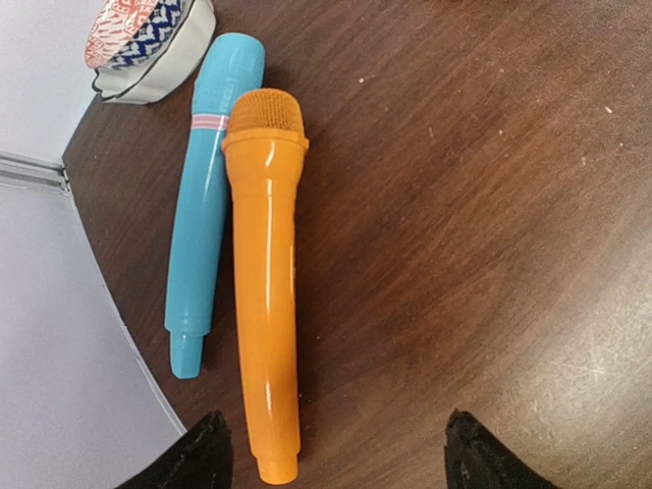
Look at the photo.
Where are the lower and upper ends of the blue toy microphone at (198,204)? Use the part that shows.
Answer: (189,379) and (231,32)
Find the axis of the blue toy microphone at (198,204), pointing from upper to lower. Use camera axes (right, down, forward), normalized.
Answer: (-0.14, 0.99, 0.09)
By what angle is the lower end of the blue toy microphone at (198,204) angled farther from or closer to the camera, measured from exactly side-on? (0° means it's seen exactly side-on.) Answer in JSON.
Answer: {"direction": "farther", "degrees": 1}
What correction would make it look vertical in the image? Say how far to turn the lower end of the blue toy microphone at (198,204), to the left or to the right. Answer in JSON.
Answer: {"turn": "right", "degrees": 7}
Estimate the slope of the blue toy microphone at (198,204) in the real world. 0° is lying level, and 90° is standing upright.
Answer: 6°
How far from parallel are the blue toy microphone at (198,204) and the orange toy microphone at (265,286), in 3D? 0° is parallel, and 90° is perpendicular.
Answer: 10°
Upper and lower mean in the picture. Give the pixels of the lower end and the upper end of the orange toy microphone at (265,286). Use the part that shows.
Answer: (280,484) and (266,89)
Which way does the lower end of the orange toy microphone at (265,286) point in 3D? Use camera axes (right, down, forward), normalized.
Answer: (0.02, 1.00, 0.00)
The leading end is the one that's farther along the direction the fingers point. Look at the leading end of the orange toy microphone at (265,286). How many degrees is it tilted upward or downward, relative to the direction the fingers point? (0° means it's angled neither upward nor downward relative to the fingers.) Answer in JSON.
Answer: {"direction": "up", "degrees": 67}
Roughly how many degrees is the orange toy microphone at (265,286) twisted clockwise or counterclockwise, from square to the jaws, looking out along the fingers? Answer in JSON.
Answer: {"direction": "CCW", "degrees": 1}
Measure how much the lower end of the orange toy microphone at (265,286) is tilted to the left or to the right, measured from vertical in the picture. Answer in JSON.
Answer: {"direction": "right", "degrees": 2}
